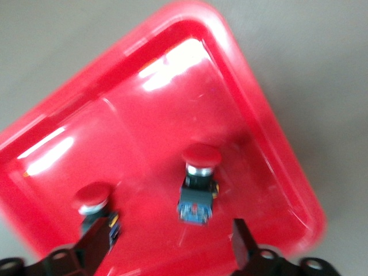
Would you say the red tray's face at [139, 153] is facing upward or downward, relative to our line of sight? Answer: down
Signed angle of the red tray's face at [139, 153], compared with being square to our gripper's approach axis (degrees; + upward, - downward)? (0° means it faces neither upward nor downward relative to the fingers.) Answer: -13
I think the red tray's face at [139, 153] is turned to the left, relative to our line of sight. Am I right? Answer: yes
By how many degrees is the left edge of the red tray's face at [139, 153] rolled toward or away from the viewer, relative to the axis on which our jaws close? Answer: 8 deg away
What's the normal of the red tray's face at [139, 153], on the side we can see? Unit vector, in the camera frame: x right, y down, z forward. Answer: x=-0.14, y=0.29, z=-0.95
